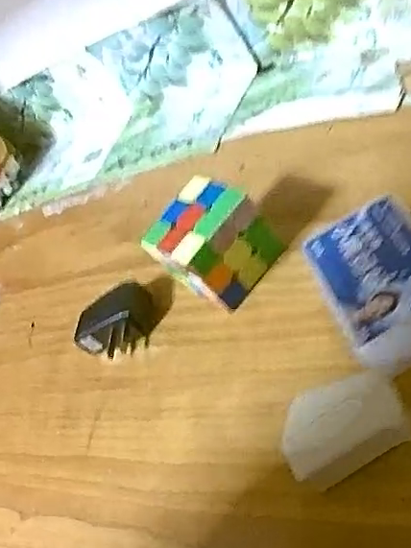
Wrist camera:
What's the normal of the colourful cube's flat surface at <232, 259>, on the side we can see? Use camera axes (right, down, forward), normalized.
x=0.55, y=0.32, z=-0.77

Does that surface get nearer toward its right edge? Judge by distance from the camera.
nope

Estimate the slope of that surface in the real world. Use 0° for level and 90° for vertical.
89 deg

